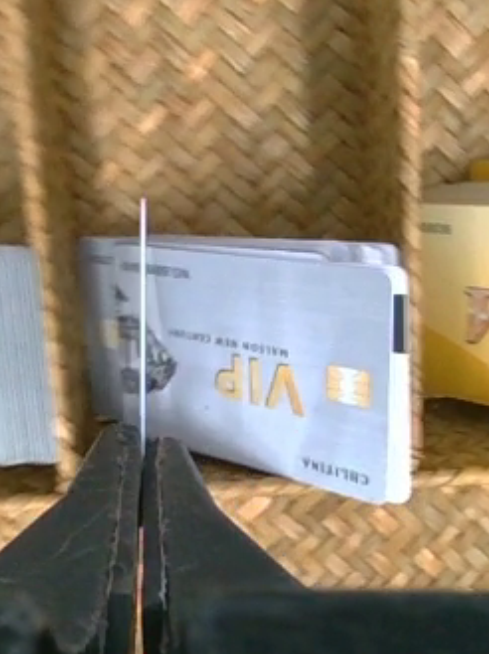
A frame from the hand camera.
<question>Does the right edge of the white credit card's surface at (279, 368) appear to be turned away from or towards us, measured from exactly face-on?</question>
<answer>towards</answer>
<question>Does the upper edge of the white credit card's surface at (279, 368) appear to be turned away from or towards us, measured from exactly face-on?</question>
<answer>towards</answer>
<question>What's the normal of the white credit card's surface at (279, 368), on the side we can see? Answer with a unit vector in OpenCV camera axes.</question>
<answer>[-0.60, 0.15, -0.79]</answer>
